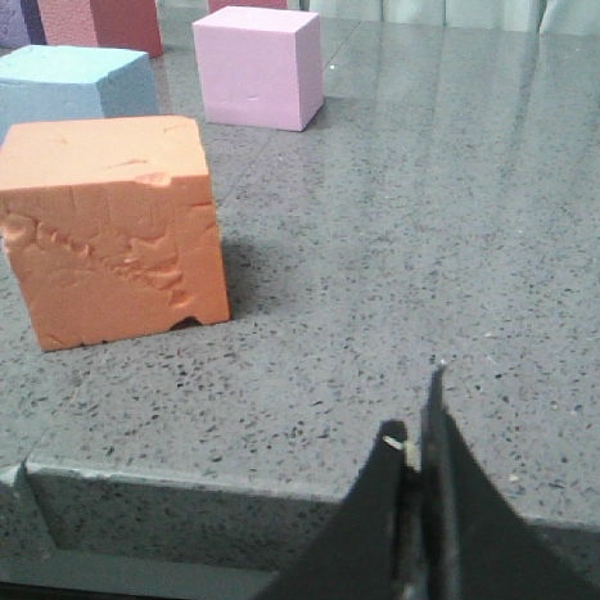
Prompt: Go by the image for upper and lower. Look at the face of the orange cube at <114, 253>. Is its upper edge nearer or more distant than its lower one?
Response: Nearer

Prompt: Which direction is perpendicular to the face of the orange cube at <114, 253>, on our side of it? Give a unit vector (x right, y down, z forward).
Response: [0.22, 0.53, -0.82]

